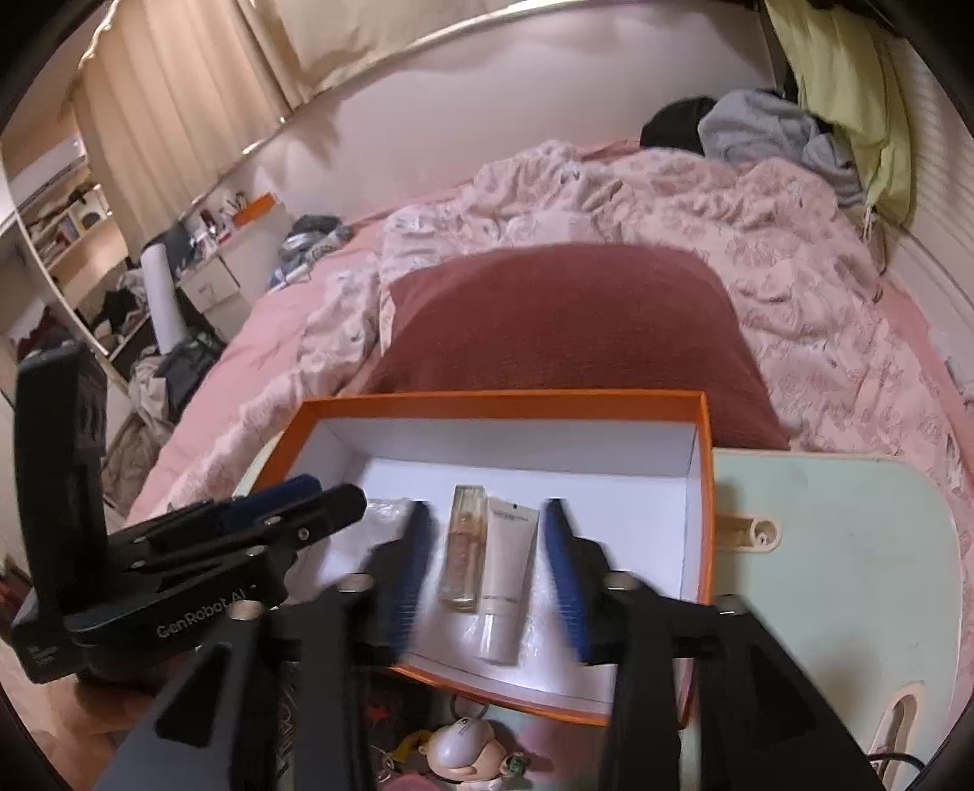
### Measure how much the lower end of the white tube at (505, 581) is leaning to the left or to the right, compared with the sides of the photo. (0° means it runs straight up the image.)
5° left

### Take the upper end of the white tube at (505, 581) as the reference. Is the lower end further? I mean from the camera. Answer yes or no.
no

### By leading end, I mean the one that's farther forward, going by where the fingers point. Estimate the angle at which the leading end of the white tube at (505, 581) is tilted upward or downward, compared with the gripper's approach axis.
42° up

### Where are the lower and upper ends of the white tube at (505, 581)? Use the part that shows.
(497, 664) and (512, 498)

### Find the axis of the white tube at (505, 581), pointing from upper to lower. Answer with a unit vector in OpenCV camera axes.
[-0.10, 0.80, -0.59]

